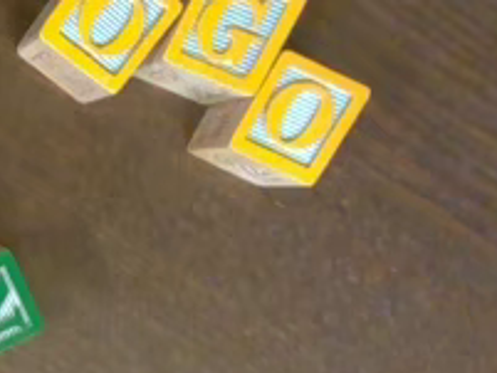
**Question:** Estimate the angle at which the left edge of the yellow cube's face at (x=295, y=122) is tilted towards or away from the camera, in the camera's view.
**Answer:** towards by 27°

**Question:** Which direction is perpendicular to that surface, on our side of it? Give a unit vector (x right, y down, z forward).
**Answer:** [0.43, 0.02, -0.90]

